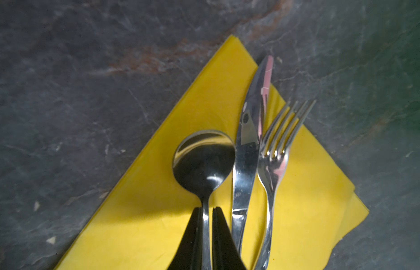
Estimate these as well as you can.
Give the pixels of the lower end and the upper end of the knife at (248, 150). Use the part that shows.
(232, 251) and (263, 55)

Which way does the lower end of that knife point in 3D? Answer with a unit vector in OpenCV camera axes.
[-0.08, 0.94, 0.33]

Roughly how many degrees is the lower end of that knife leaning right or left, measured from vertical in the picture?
Left by 9°.

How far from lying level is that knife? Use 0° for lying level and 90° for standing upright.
0°.

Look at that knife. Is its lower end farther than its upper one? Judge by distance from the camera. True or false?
True.

